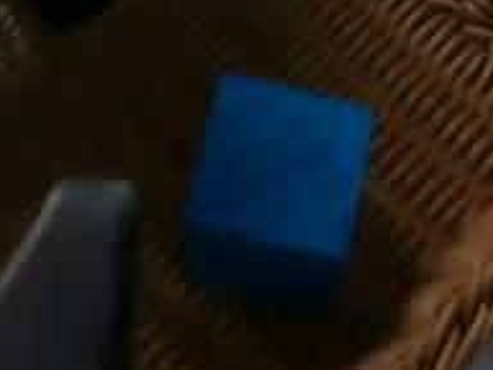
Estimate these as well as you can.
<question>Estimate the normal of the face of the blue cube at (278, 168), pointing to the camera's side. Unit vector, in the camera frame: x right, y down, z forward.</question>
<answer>x=0.07, y=-0.37, z=-0.93</answer>
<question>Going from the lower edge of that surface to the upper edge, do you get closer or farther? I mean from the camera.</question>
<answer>Farther.</answer>
